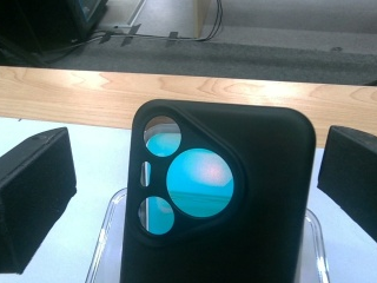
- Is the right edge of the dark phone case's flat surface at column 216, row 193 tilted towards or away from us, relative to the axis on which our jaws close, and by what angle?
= 11 degrees towards us.
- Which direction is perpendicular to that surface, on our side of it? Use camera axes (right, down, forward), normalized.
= (-0.14, 0.06, -0.99)
